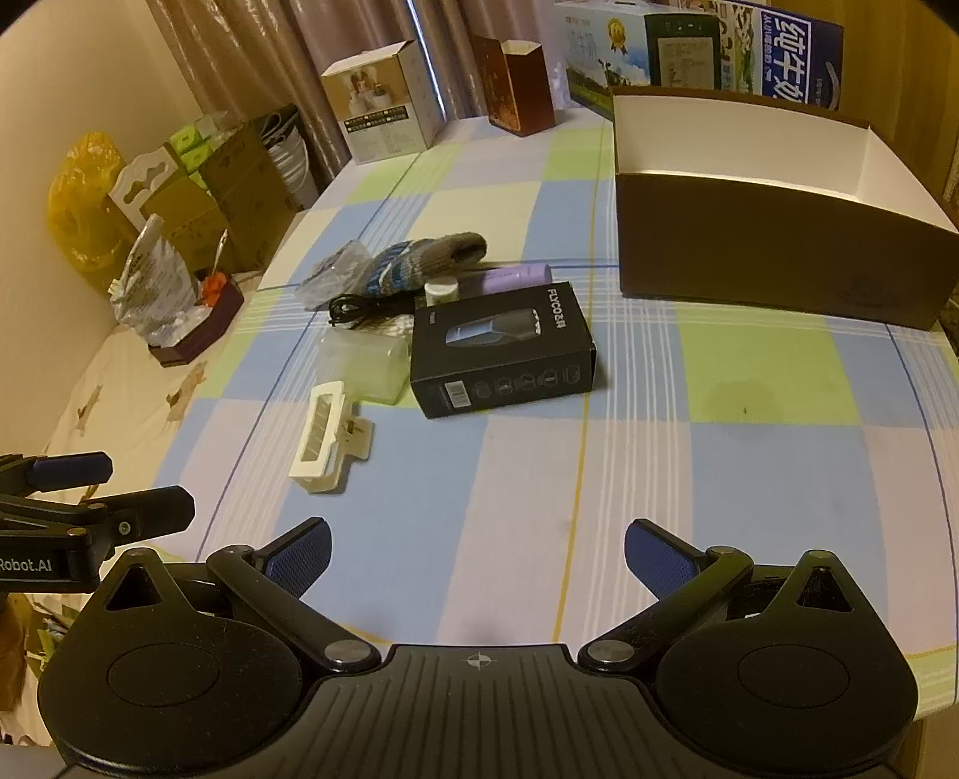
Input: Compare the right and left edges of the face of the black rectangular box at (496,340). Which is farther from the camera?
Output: left
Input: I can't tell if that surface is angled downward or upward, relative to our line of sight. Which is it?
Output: up
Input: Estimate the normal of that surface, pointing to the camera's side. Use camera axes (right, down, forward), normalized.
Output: (-0.21, -0.60, -0.77)
